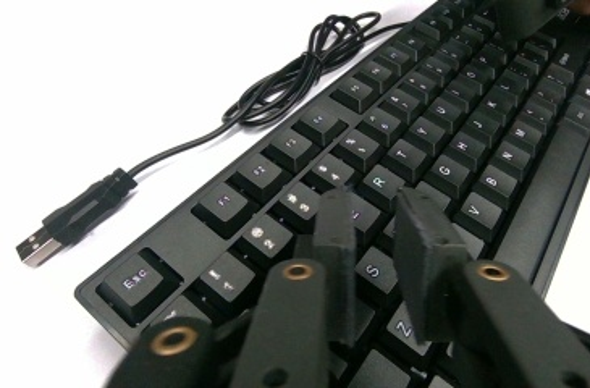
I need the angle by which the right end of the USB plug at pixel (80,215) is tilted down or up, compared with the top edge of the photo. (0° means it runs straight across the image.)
Up by 40°.
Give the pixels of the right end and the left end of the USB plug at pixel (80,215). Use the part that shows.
(127,175) and (23,262)
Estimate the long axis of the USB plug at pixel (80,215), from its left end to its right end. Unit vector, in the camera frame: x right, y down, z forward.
x=0.62, y=-0.71, z=0.34
